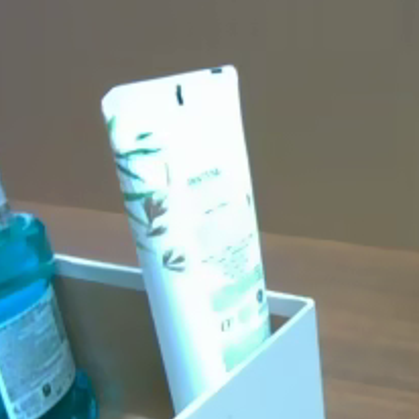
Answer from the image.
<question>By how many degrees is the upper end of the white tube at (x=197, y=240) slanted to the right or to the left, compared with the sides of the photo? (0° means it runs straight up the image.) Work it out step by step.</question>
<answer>Ends: upper (x=167, y=68); lower (x=225, y=402)
Result: 10° left.</answer>
